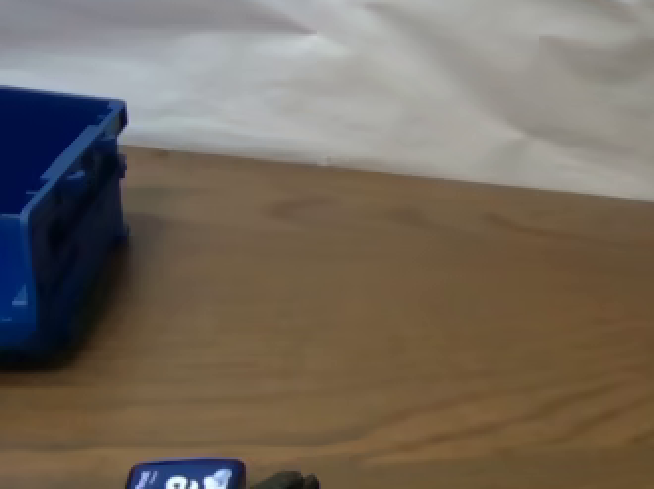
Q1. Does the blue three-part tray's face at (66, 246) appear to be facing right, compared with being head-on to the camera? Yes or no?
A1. Yes.

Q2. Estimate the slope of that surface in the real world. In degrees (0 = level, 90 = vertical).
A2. 89 degrees.

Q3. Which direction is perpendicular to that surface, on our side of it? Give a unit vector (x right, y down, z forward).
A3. (1.00, 0.07, 0.01)

